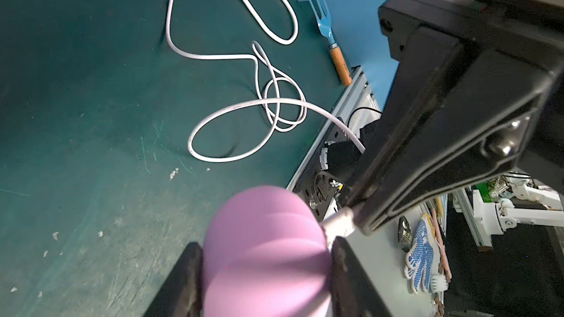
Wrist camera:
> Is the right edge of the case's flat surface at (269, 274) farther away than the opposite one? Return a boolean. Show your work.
Normal (right, down, forward): (0.24, 0.48, -0.85)
Result: True
